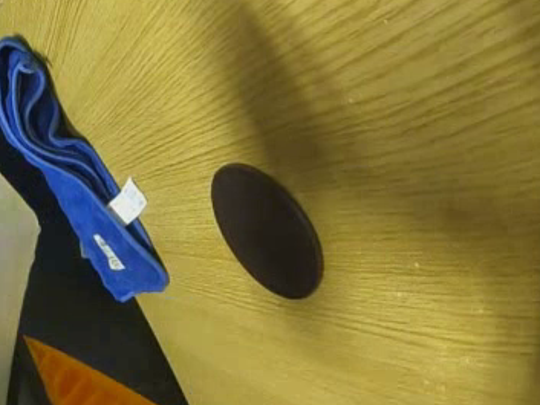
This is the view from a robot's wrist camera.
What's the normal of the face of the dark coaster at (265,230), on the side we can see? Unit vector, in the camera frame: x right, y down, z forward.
x=-0.69, y=0.49, z=-0.53
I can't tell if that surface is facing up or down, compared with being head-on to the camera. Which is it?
down
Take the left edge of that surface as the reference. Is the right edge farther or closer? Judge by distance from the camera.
closer
